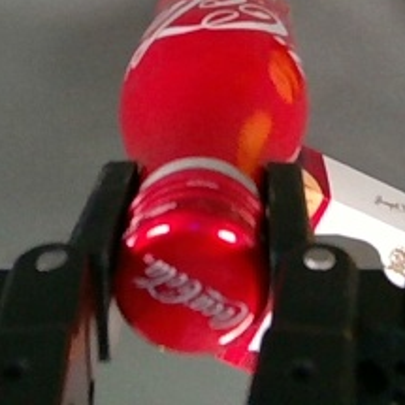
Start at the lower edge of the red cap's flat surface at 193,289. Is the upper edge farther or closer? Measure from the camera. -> Closer.
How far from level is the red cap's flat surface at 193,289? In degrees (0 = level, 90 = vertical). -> 6°.
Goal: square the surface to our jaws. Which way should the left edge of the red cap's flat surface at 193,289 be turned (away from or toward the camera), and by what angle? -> Turn it 6° away from the camera.
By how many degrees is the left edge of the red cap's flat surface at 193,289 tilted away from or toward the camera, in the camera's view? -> 3° toward.
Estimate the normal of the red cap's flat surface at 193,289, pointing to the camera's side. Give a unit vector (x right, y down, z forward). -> x=0.05, y=0.43, z=-0.90
